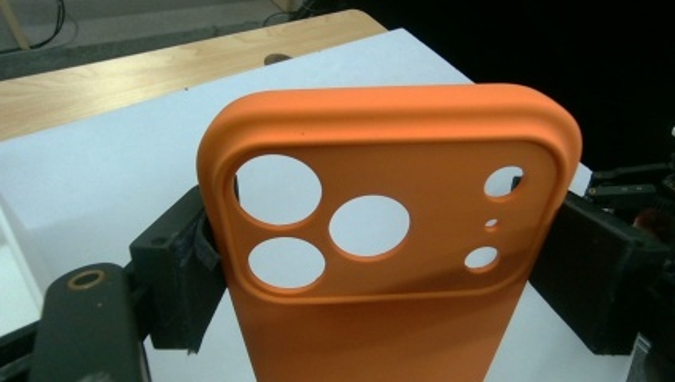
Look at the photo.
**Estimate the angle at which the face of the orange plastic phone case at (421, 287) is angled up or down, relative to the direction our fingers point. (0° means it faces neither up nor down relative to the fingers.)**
12° down

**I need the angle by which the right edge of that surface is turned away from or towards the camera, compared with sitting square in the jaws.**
2° away

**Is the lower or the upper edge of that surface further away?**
lower

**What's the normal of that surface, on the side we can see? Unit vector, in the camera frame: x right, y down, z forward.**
[0.04, 0.49, -0.87]

